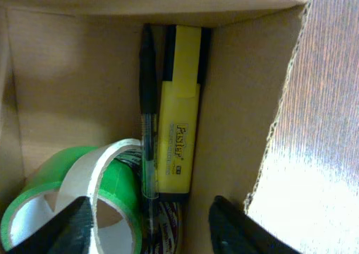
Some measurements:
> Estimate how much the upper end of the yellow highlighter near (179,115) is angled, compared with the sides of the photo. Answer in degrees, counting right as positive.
6
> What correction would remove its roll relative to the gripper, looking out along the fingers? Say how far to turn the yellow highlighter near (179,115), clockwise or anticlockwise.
turn it 4 degrees anticlockwise
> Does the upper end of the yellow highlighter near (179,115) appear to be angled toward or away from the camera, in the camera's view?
toward
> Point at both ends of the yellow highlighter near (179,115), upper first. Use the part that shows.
(187,26) and (170,201)
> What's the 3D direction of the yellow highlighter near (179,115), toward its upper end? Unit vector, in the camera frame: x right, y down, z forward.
x=0.10, y=-0.97, z=-0.21
